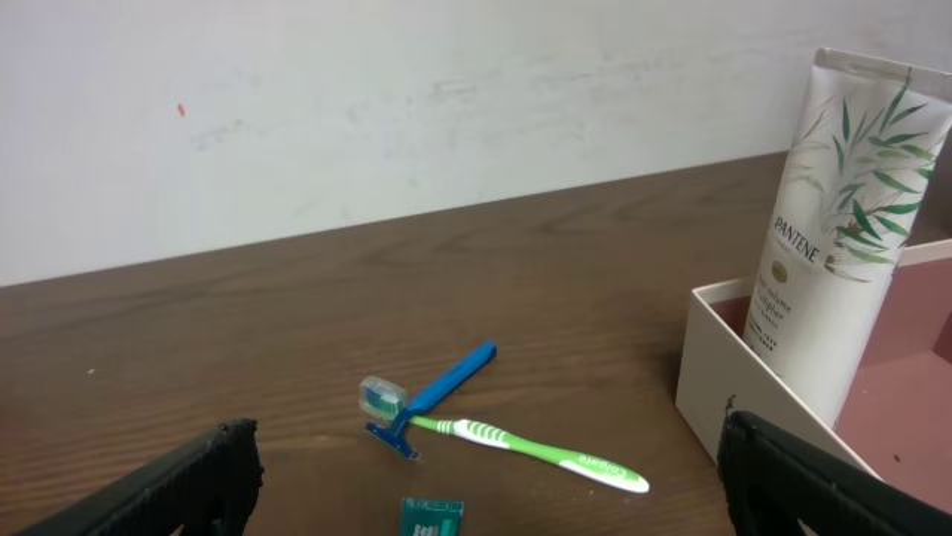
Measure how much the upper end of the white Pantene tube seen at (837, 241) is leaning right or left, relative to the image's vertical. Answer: Right by 17°
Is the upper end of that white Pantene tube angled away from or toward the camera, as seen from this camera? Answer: Toward the camera
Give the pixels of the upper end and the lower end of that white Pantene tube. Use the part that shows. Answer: (897, 45) and (786, 411)
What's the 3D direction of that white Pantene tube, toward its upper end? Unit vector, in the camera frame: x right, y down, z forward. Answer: (0.01, -0.93, -0.37)
